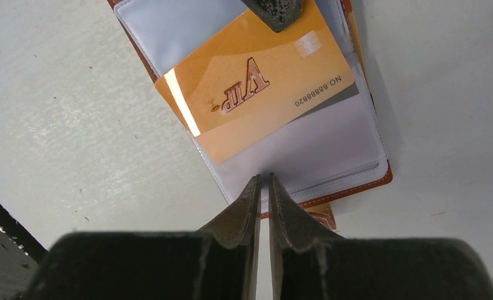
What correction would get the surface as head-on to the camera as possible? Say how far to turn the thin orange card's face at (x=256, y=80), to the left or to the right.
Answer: turn it 3° to the right
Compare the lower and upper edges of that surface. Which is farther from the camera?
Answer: the lower edge
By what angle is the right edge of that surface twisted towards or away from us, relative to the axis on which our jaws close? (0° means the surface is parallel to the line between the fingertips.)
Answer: 1° towards us
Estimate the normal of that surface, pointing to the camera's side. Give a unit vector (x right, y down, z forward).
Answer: x=-0.09, y=0.47, z=-0.88
